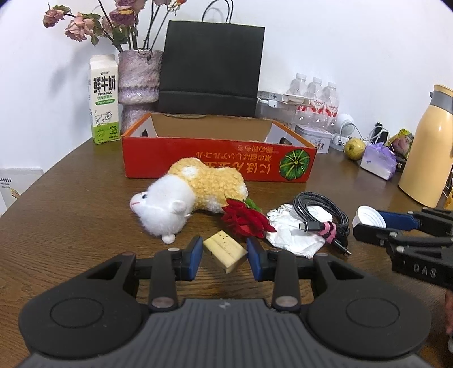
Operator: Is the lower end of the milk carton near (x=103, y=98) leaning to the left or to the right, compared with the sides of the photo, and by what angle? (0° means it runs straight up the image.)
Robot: 0°
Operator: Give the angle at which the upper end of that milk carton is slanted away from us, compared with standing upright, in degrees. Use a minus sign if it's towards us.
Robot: 1
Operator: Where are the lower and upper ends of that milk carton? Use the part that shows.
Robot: (x=106, y=142) and (x=105, y=54)
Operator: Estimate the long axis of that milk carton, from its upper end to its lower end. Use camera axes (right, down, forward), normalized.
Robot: (-0.09, 0.89, 0.45)
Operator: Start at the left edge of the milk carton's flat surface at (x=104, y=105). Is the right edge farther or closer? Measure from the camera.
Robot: farther
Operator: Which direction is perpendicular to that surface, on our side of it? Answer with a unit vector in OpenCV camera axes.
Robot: (0.66, 0.40, -0.63)
